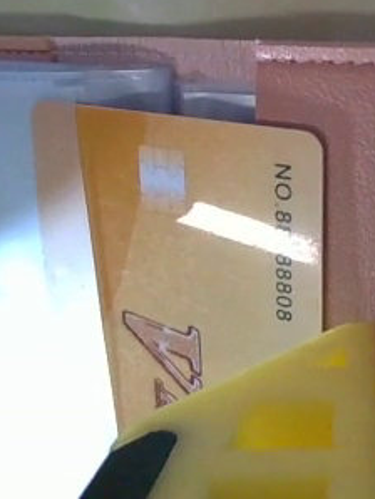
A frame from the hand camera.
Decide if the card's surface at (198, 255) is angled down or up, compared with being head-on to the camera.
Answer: Down.
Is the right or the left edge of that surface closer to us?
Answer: The right edge.
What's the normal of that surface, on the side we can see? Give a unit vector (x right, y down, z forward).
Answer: [-0.56, 0.37, -0.74]
